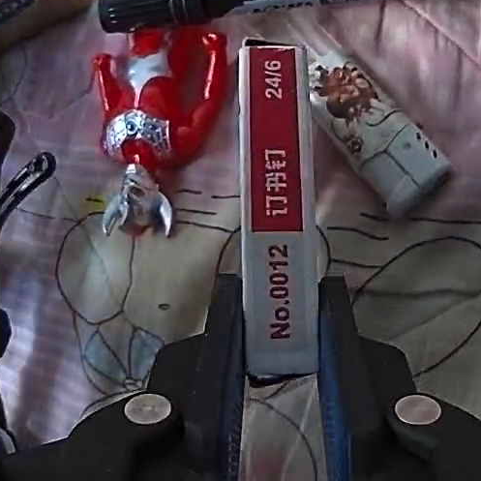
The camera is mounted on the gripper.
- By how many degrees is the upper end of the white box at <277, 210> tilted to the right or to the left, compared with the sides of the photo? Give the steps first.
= Ends: upper <273, 42>; lower <280, 378>
Result: To the left by 1 deg.
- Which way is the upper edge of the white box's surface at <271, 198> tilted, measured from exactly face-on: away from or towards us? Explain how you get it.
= Normal (right, down, forward): x=0.05, y=-0.17, z=-0.98
Result: Away from us.
